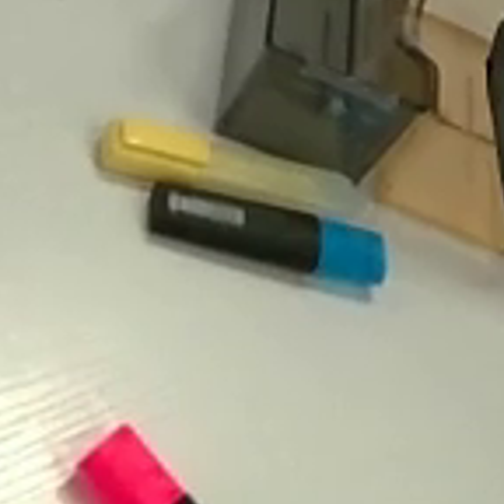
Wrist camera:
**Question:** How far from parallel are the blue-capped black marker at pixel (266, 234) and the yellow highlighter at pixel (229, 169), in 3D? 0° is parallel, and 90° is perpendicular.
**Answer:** 14°

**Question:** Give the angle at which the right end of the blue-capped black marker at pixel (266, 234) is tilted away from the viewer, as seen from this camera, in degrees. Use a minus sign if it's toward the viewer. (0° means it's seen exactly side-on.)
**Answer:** 19

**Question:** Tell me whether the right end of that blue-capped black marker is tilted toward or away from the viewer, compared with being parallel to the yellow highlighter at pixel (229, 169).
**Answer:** toward

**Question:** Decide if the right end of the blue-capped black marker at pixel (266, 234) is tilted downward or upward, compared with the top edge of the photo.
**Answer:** down

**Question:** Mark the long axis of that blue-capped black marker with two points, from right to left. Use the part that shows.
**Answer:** (386, 262) and (148, 205)

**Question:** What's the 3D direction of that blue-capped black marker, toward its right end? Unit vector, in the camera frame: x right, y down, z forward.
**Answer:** (0.93, 0.21, 0.31)

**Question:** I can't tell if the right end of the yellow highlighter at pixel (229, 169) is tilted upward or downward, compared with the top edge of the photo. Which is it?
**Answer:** down

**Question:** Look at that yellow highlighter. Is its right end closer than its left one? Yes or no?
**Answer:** no

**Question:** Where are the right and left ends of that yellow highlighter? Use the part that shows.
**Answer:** (359, 201) and (101, 138)

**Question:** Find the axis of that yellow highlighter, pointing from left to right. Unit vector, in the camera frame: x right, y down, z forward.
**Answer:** (0.83, 0.17, 0.53)

